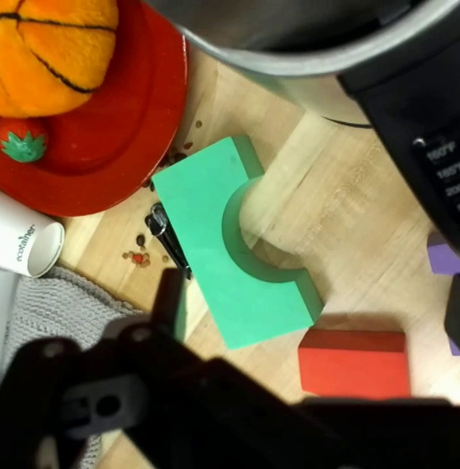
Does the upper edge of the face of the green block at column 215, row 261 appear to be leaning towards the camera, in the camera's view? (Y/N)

Y

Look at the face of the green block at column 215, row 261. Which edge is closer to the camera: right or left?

The right edge

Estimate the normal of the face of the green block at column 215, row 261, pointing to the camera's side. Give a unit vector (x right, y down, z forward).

x=-0.34, y=0.20, z=-0.92

